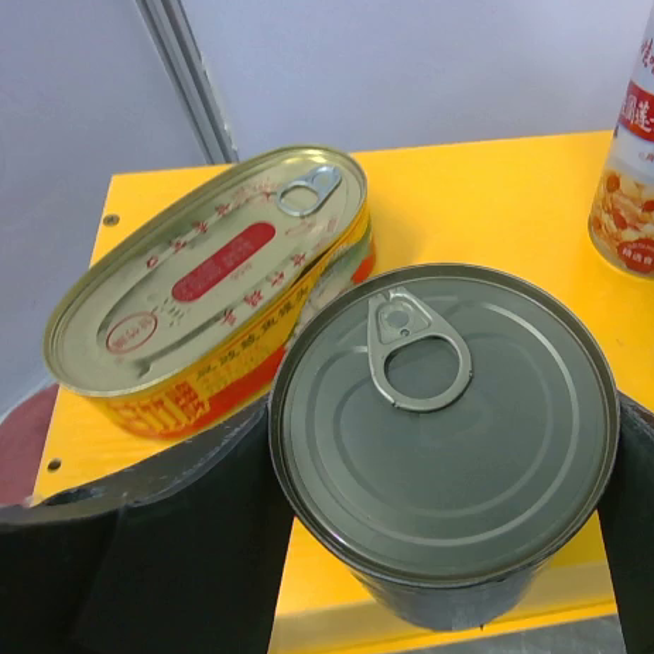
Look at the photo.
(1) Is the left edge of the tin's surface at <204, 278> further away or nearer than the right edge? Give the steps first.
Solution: Normal (right, down, forward): [-0.17, -0.56, -0.81]
Result: Further away
